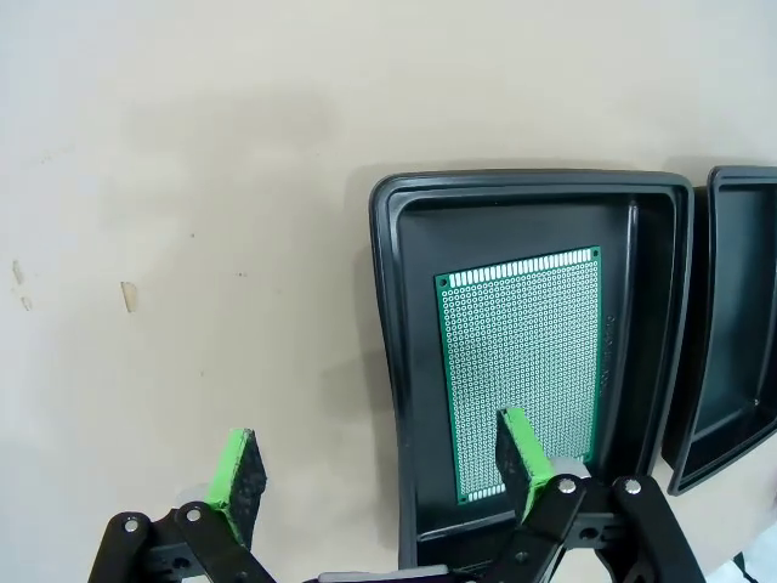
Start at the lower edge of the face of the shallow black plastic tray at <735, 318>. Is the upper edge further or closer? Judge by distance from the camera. closer
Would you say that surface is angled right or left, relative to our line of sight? right
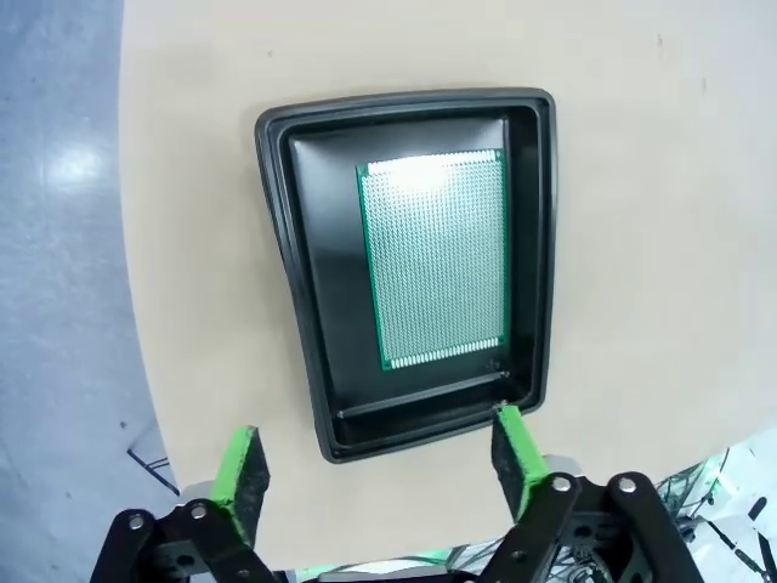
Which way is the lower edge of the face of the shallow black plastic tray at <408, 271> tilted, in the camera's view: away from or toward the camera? away from the camera
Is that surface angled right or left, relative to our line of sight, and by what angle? right by 17°
